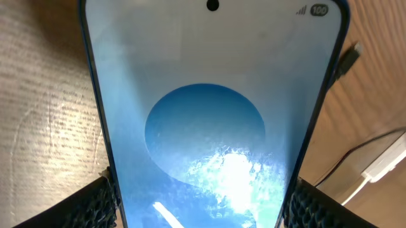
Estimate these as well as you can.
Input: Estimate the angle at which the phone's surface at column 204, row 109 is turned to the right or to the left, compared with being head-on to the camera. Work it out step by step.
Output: Normal (right, down, forward): x=-0.07, y=0.46, z=-0.89
Result: Left by 4 degrees.
